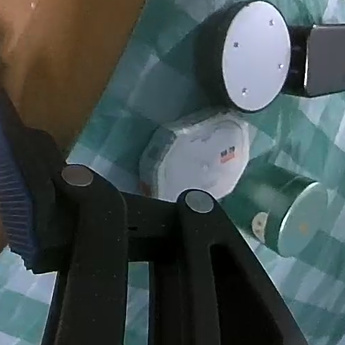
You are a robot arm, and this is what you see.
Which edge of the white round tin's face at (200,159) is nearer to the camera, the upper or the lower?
Upper
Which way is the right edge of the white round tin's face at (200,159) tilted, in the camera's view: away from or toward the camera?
Away
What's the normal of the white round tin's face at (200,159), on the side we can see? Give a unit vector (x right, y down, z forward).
x=0.52, y=0.32, z=-0.79
